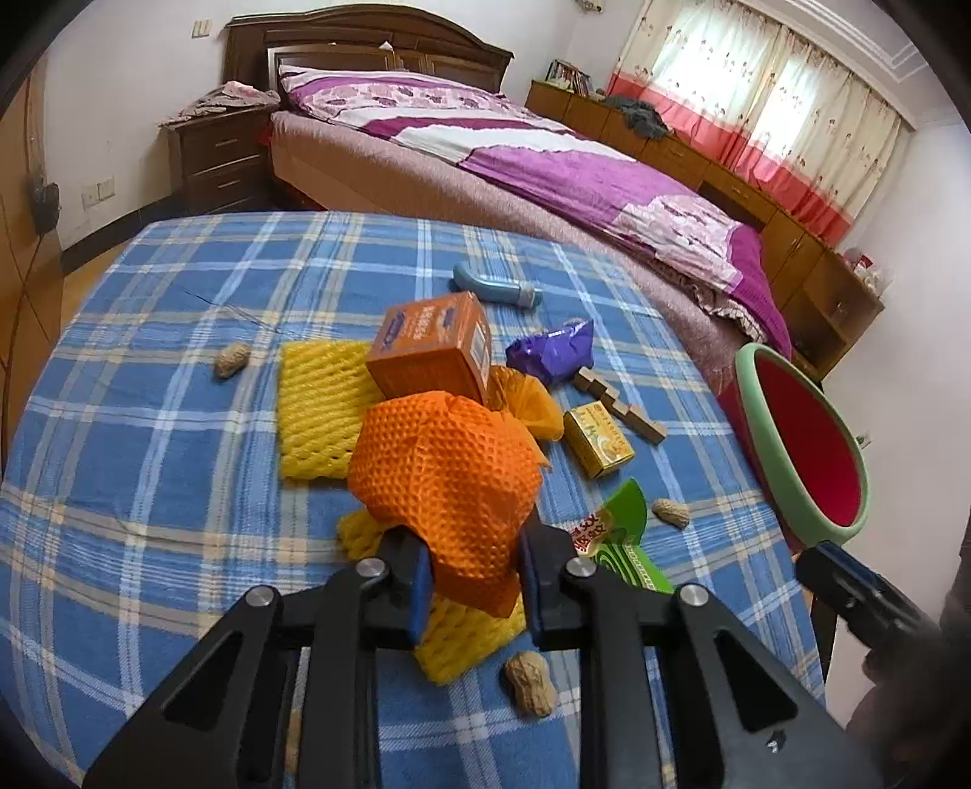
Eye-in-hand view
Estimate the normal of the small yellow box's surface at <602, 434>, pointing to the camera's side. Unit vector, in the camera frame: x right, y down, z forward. [0.22, -0.62, -0.76]
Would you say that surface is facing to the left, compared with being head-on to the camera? nope
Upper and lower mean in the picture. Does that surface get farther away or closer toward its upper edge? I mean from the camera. farther away
